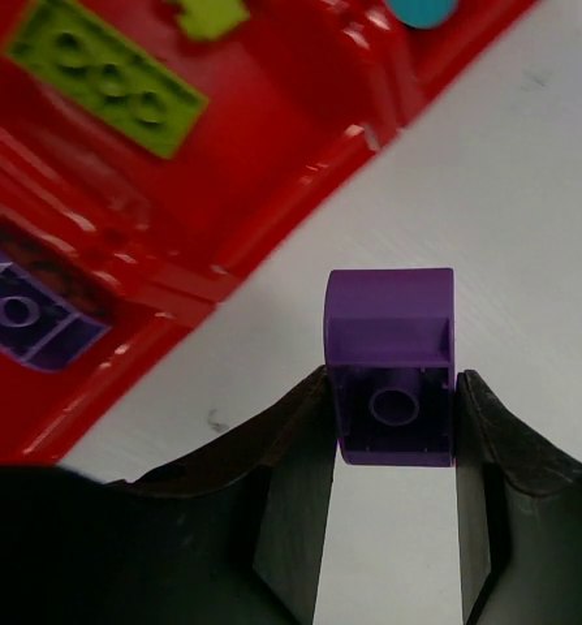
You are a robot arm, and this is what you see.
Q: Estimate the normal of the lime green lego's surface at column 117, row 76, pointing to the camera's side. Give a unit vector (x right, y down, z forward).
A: (0.09, 0.38, -0.92)
